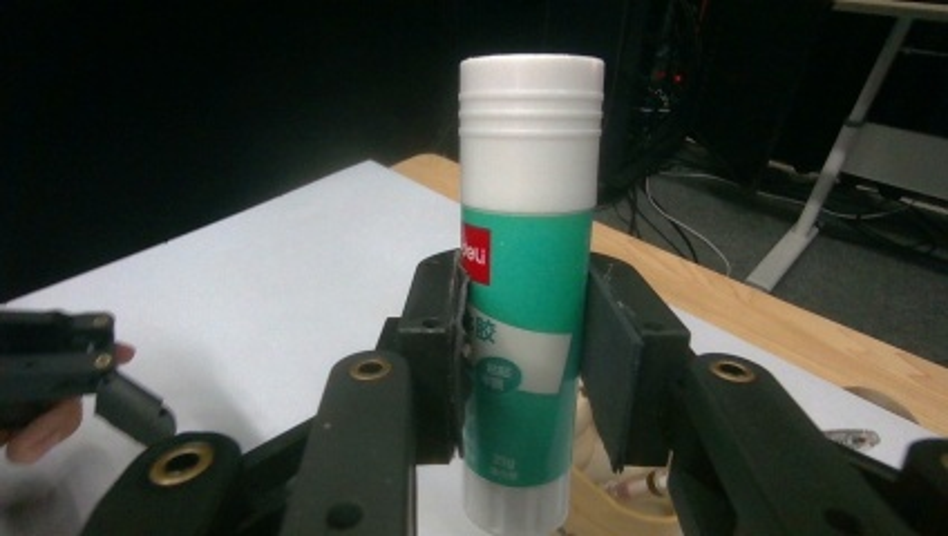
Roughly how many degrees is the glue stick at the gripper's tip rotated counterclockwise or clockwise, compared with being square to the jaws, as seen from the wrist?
0°
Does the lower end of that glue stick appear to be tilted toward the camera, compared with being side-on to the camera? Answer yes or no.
no
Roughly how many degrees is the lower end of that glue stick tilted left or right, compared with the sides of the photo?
3° left
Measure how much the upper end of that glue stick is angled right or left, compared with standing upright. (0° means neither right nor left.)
5° left
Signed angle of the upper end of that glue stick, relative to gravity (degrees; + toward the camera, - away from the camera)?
-23
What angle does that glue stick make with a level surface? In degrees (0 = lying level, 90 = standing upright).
67°
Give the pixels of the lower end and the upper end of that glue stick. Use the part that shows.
(513, 534) and (534, 54)
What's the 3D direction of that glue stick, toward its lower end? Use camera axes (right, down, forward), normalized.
[-0.02, 0.97, 0.26]
